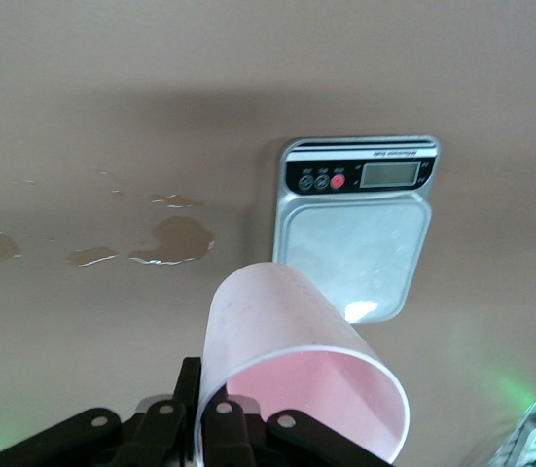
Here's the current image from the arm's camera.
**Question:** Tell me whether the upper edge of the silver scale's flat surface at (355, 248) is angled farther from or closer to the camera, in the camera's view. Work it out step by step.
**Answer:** Normal (right, down, forward): x=0.24, y=0.47, z=-0.85
Result: closer to the camera

